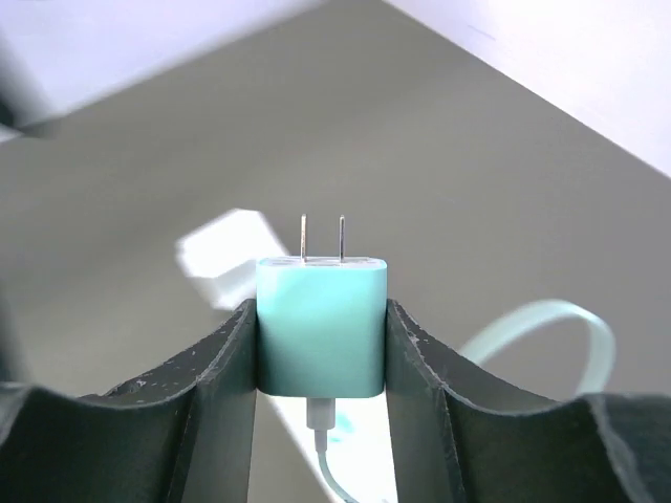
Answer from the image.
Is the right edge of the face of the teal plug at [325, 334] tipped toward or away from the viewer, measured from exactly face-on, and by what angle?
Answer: 0 deg
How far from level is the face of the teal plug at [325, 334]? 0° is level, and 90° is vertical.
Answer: 35 deg
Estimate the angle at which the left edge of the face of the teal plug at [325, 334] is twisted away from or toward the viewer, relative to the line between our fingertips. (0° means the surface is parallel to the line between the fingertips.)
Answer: 1 deg toward
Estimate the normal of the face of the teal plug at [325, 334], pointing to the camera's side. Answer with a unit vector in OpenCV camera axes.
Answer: [0.03, 0.07, -1.00]
